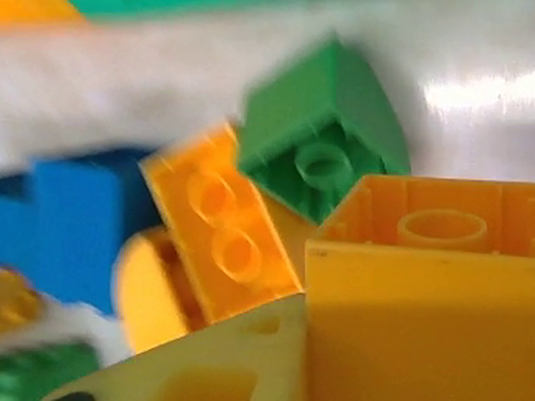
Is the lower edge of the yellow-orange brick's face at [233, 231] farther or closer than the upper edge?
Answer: farther
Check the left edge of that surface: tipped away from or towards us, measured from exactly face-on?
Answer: away
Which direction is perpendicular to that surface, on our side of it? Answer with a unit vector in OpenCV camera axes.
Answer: x=-0.51, y=0.21, z=-0.83
